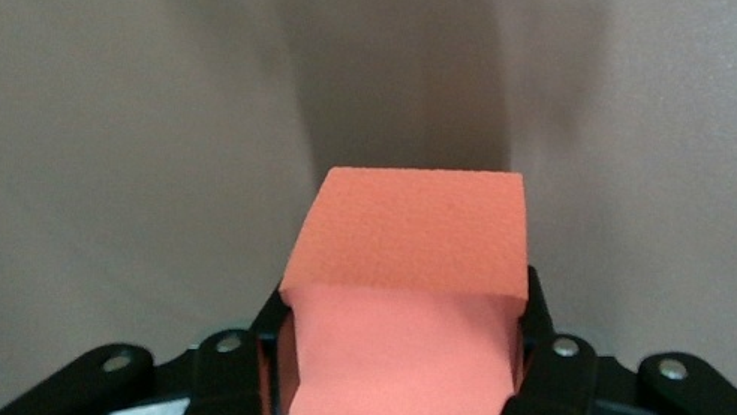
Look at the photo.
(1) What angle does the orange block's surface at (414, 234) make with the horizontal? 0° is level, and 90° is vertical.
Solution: 82°
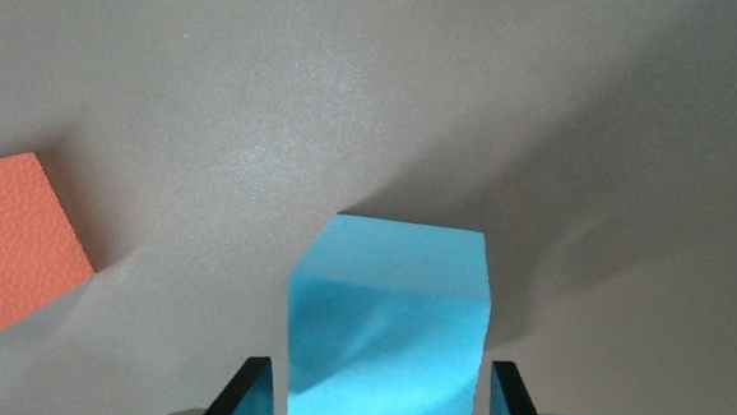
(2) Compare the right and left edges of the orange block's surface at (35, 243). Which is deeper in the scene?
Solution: Right
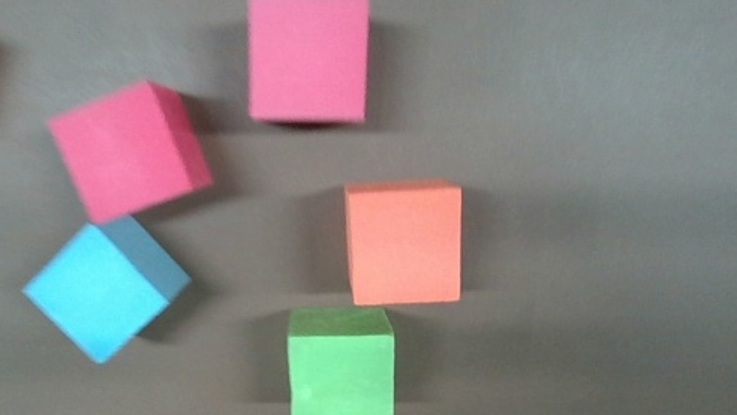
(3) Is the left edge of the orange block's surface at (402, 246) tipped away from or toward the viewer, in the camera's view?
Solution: Toward
